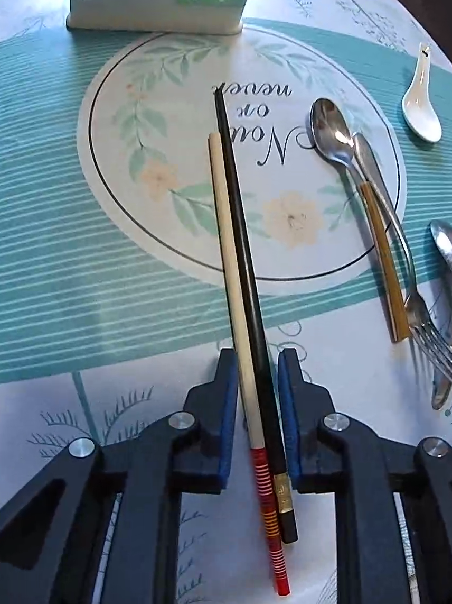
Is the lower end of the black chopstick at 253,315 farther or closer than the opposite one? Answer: closer
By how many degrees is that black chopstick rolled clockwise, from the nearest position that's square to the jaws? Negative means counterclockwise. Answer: -10
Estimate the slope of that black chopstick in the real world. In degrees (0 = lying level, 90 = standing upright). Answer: 1 degree
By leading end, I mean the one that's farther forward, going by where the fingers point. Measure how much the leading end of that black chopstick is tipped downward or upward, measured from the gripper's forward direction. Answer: 62 degrees upward
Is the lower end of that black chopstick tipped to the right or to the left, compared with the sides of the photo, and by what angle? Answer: 9 degrees to the right
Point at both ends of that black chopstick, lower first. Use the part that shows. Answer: 291,542 and 217,86
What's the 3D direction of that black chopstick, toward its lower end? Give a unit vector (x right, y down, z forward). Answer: [0.14, 0.98, -0.16]
